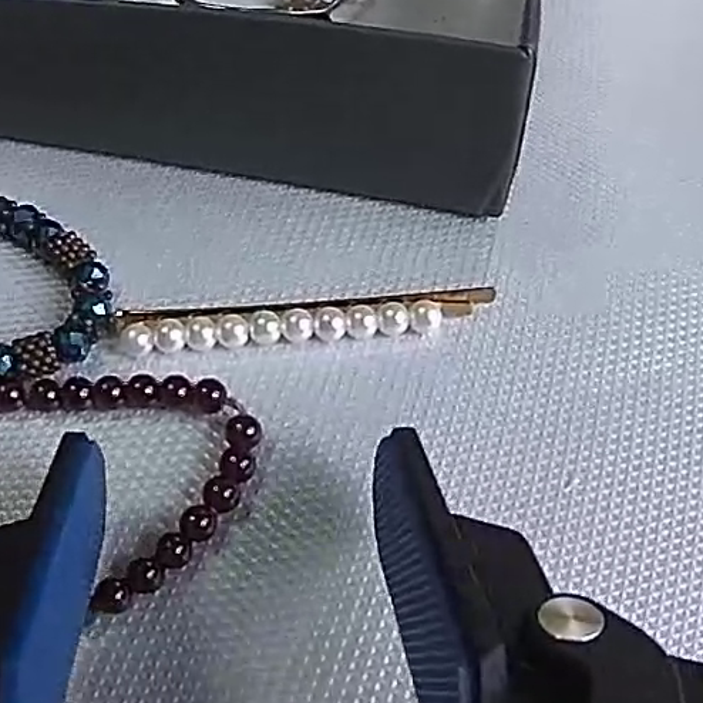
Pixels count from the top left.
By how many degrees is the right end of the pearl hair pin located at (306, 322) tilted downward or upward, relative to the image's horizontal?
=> 5° upward
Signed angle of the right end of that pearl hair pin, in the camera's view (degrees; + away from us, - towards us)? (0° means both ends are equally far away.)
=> 3
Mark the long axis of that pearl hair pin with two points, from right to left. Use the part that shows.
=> (495, 306) and (116, 337)
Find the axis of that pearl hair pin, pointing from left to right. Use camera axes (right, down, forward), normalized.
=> x=0.99, y=-0.08, z=0.10
